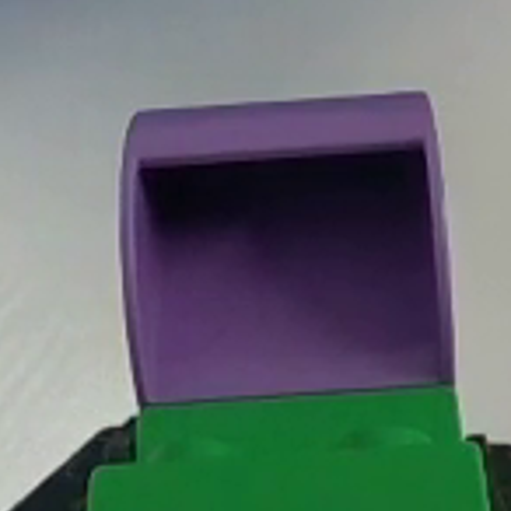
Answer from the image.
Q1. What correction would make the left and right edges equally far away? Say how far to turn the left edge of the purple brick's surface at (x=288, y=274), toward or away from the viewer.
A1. Turn it toward the viewer by 2 degrees

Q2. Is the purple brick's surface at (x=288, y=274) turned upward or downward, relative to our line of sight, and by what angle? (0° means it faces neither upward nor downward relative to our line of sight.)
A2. Up by 24 degrees

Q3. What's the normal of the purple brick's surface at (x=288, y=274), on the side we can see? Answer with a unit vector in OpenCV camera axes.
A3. x=-0.06, y=-0.42, z=-0.91

